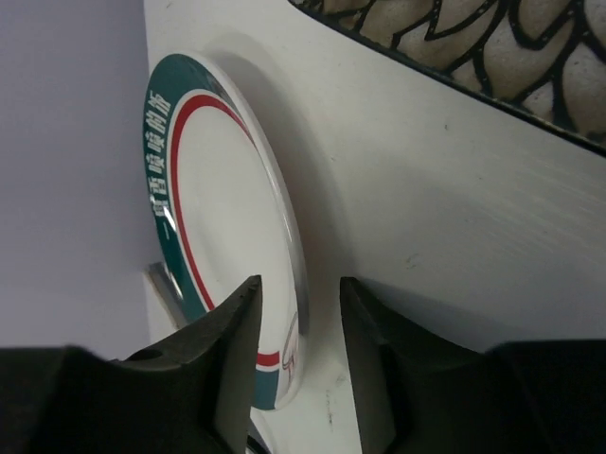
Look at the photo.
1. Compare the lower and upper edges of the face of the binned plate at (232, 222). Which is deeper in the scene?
the lower edge
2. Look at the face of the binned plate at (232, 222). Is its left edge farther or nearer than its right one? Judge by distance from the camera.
farther
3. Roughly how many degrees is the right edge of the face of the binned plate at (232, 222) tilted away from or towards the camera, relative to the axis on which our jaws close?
towards the camera by 52°
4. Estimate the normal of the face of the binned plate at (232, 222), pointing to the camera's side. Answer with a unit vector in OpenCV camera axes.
(-0.79, 0.25, -0.55)
